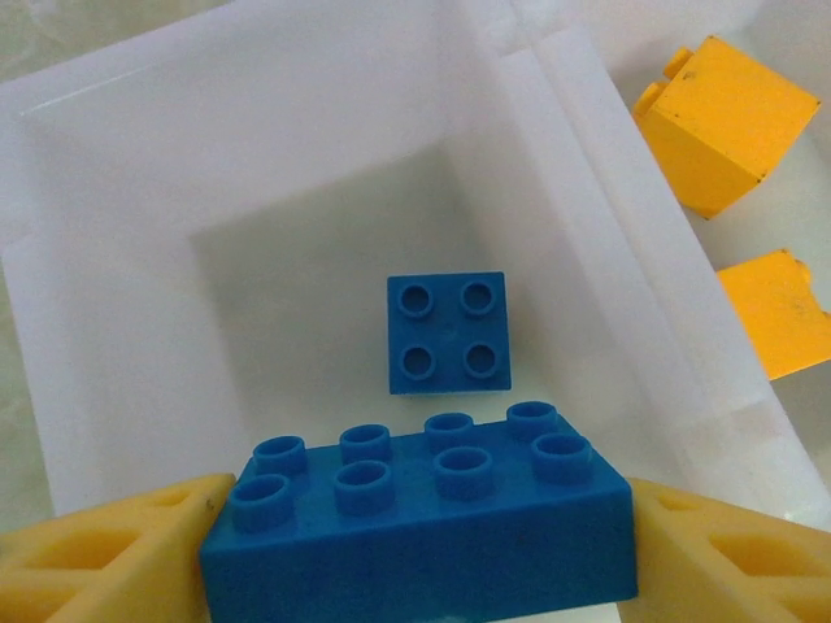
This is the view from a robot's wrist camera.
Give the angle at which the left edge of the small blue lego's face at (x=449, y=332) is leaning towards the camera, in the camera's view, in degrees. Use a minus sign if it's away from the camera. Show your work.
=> Normal (right, down, forward): [-0.11, -0.19, -0.97]
Result: -3
